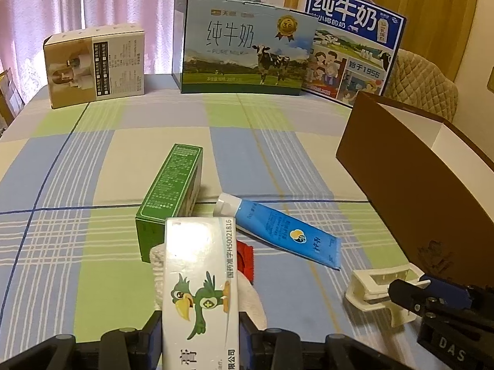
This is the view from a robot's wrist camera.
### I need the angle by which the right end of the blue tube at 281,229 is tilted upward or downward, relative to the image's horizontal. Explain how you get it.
Ends: right 343,260; left 217,200
Result: 25 deg downward

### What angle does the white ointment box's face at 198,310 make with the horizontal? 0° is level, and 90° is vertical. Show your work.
Normal (right, down, forward): [0.12, -0.52, -0.84]
Up: [0.19, -0.78, -0.60]
Result: 20 deg

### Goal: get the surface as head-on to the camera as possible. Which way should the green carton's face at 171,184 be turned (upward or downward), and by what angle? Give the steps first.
Normal (right, down, forward): [0.20, -0.77, -0.61]
Result: turn it 51 deg downward

